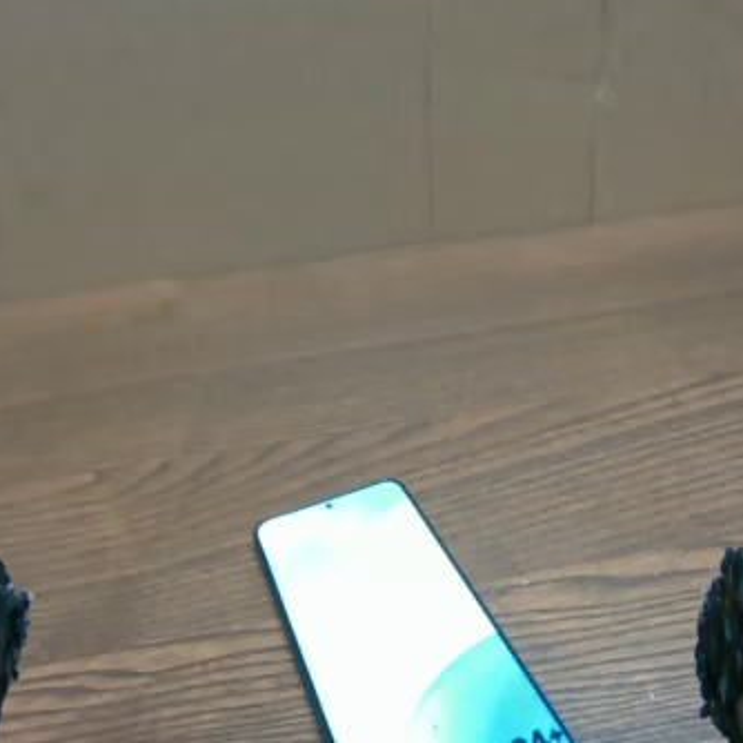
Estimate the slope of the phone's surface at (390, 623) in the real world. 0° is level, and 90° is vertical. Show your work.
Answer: Normal (right, down, forward): [-0.08, -0.85, -0.53]
Up: [-0.07, -0.84, -0.53]
Result: 1 deg.
